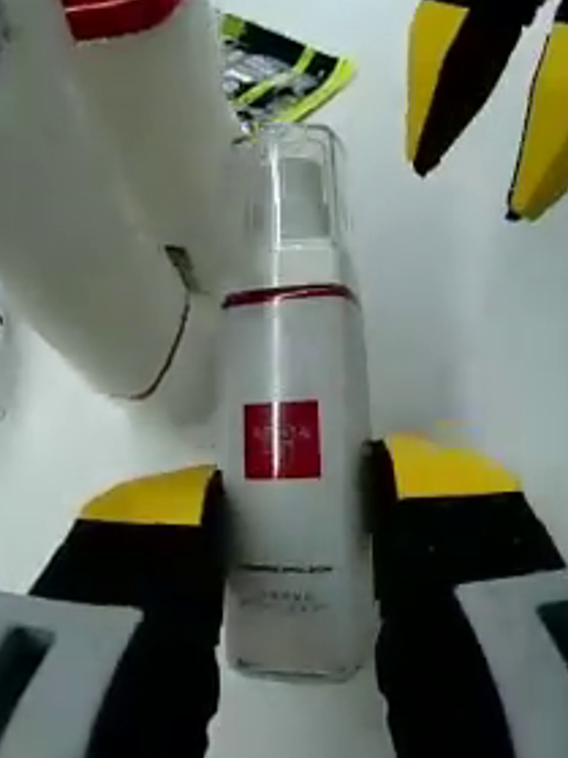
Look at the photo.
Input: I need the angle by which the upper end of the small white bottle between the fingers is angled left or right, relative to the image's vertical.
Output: 1° left
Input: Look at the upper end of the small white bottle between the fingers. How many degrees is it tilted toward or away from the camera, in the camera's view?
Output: 9° away from the camera
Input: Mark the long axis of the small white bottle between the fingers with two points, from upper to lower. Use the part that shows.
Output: <290, 125> and <302, 680>
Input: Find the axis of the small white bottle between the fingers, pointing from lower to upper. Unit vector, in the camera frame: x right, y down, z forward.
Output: (-0.02, -0.98, 0.17)
